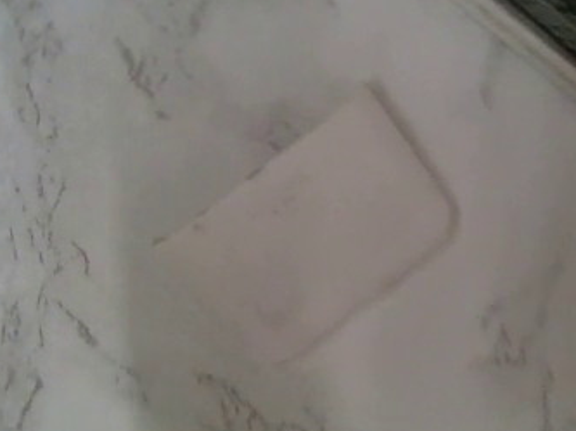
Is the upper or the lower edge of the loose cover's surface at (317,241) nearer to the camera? The upper edge.
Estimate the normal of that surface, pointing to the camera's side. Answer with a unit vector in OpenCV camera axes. [0.08, 0.24, -0.97]
